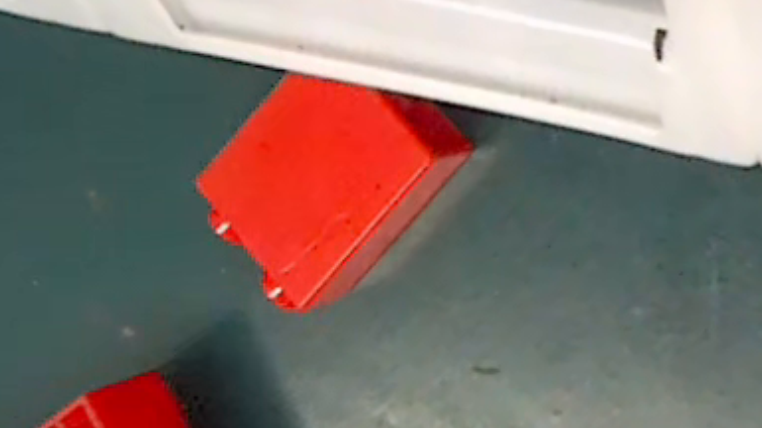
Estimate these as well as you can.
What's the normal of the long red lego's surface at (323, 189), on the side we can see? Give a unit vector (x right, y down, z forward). x=-0.50, y=0.10, z=-0.86
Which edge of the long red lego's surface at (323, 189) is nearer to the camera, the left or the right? The right edge
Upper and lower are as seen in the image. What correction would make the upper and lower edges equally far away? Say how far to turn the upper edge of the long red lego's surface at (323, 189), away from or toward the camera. Turn it 5° away from the camera
